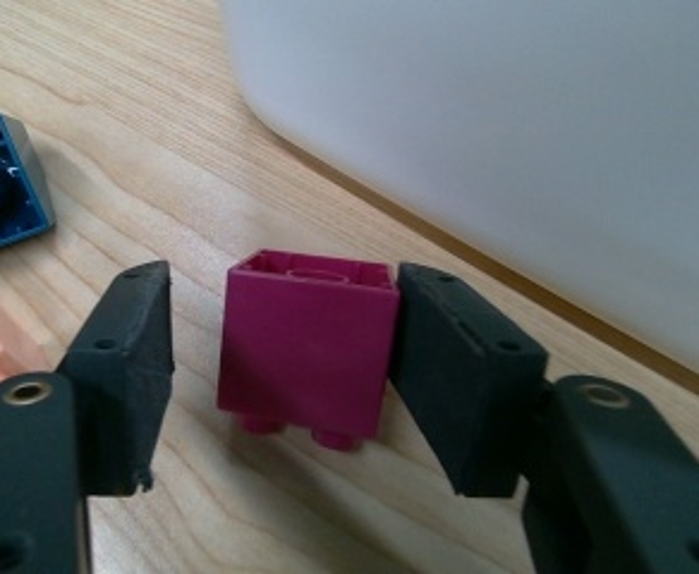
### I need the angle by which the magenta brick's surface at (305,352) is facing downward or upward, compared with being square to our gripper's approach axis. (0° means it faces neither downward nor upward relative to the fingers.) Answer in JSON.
{"direction": "up", "degrees": 6}

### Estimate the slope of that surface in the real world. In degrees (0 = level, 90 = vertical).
41°

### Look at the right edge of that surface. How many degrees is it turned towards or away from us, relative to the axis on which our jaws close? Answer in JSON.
{"direction": "towards", "degrees": 7}

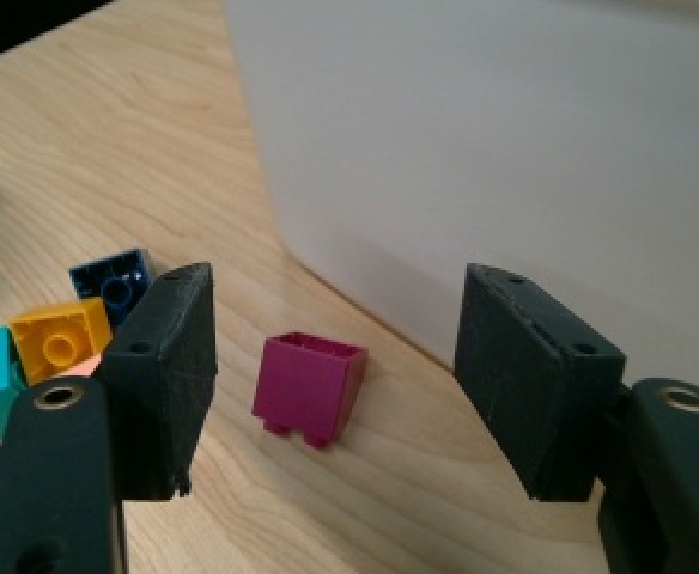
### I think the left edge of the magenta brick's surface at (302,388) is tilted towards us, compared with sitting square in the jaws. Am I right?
No

